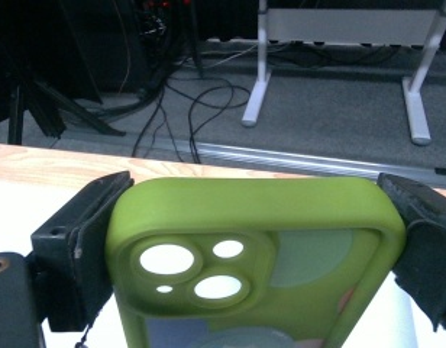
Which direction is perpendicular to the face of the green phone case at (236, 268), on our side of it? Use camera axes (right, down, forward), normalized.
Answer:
(0.10, 0.59, -0.80)
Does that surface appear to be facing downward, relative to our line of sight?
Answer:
yes
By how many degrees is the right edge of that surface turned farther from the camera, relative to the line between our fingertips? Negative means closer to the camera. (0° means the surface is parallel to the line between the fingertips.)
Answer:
5
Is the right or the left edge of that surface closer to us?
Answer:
left
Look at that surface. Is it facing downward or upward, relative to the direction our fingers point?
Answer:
down
